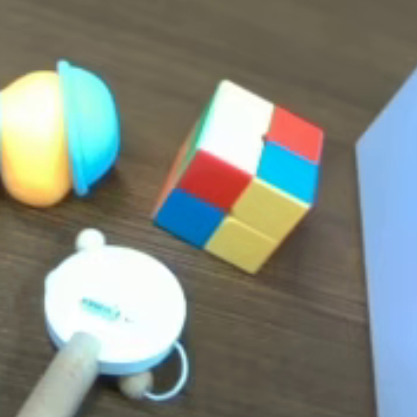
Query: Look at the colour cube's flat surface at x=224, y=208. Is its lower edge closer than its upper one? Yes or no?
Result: No.
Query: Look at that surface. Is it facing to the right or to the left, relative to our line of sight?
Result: To the left.
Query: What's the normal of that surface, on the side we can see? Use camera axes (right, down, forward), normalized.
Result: (-0.22, 0.67, -0.71)
